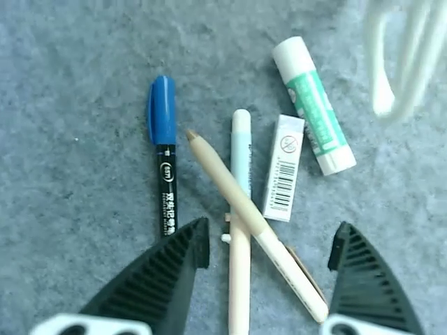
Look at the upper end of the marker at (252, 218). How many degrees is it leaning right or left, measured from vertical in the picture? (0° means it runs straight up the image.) Left by 37 degrees.
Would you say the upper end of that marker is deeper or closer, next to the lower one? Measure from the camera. Closer.
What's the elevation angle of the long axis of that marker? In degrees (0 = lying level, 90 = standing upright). 11 degrees.
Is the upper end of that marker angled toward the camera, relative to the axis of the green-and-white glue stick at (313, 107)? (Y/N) Y
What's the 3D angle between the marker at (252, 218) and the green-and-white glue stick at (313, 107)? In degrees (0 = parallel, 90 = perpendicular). 19 degrees.
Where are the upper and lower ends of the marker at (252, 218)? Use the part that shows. (187, 131) and (326, 318)
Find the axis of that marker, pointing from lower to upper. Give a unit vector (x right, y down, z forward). (-0.58, -0.79, -0.17)
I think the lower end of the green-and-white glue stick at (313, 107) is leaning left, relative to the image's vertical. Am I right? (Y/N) N
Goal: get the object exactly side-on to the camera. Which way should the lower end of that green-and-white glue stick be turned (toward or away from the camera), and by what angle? Turn it away from the camera by 8 degrees.
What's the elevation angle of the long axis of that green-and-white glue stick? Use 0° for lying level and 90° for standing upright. 2 degrees.
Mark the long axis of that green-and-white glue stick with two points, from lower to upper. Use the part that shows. (342, 170) and (283, 41)
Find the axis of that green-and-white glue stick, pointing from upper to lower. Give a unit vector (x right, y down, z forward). (0.39, 0.92, -0.07)
